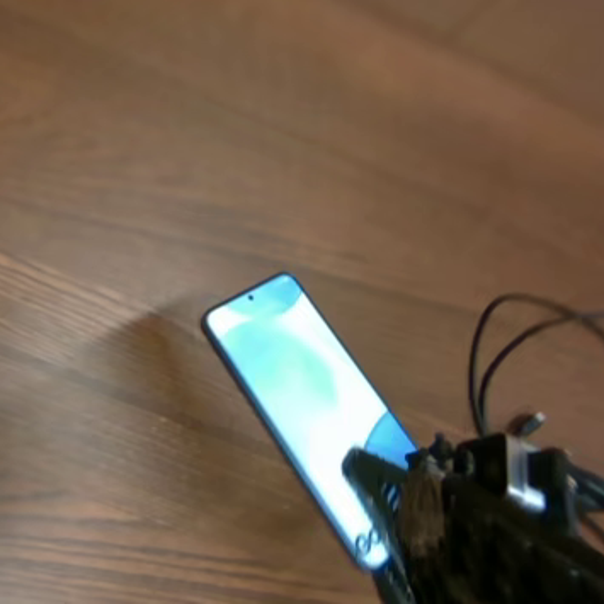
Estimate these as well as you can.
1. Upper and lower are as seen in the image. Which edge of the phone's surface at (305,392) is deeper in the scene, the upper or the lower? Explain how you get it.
Normal (right, down, forward): x=0.51, y=-0.39, z=-0.76
Result: upper
